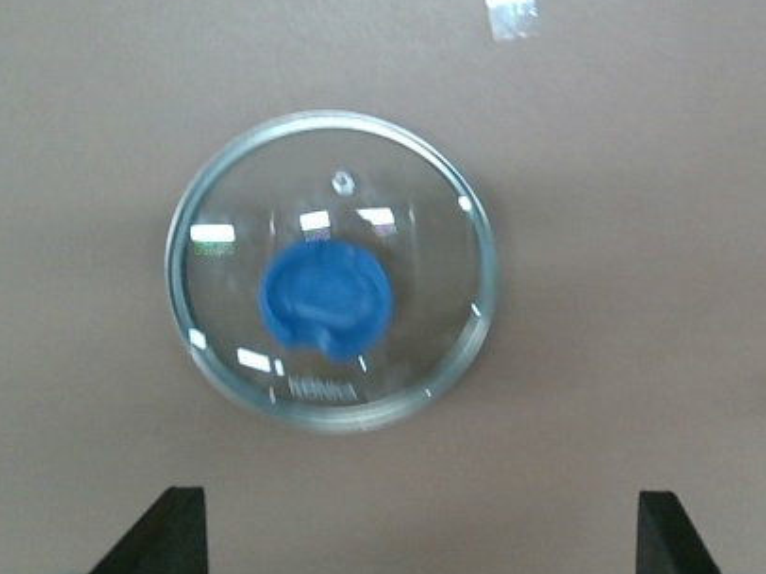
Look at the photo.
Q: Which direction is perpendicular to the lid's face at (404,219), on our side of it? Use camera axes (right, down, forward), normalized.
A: (-0.01, 0.25, -0.97)
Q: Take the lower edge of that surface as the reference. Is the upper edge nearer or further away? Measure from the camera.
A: nearer
